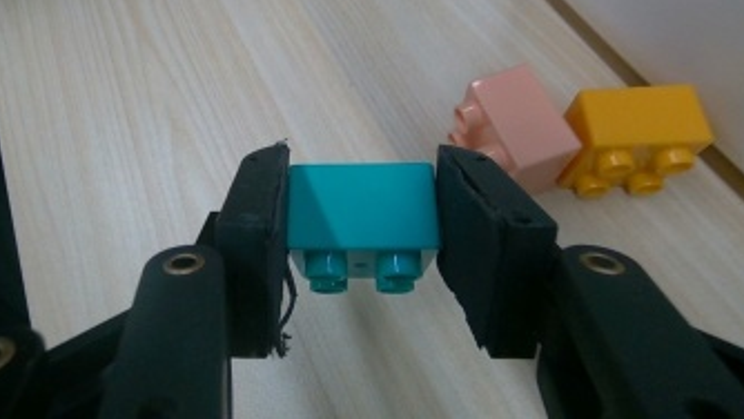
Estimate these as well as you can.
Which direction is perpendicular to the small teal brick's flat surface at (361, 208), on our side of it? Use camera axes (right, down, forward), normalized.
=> x=0.08, y=-0.31, z=-0.95
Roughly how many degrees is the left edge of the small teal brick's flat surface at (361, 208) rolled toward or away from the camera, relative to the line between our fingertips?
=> Away by 1 deg.
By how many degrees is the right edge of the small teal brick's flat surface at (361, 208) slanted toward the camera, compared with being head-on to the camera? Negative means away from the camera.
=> -4
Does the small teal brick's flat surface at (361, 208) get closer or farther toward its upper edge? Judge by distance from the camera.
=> Farther.
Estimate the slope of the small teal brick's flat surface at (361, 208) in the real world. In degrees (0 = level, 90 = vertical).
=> 6 deg.
